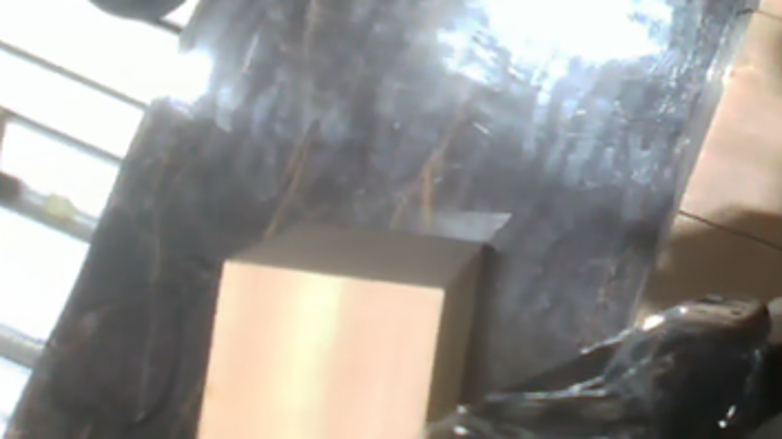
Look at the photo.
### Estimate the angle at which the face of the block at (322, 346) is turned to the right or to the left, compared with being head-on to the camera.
18° to the left.

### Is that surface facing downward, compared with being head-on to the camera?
Yes.

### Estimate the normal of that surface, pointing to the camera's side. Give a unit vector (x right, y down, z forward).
[-0.25, 0.19, -0.95]

